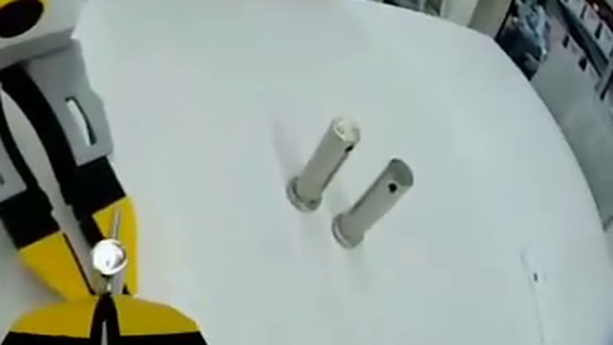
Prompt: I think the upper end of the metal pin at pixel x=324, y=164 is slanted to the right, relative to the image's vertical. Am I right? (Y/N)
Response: Y

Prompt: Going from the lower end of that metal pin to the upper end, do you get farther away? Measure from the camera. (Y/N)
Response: N

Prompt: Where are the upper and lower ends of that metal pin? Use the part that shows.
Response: x=350, y=121 and x=295, y=206

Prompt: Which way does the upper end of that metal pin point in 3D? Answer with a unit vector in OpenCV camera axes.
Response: x=0.40, y=-0.60, z=-0.69

